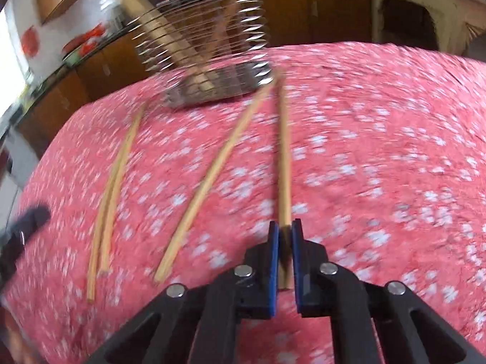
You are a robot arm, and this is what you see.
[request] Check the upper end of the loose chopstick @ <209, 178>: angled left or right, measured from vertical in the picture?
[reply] right
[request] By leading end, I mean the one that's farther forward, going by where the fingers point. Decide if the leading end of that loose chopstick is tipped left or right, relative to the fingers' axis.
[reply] right
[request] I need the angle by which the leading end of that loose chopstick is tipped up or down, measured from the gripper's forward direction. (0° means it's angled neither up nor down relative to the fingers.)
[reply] 37° up
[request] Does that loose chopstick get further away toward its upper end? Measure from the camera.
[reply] yes
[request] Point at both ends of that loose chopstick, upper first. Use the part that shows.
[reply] <273, 79> and <157, 284>
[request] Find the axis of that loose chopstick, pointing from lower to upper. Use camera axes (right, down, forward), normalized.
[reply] x=0.37, y=-0.78, z=0.50
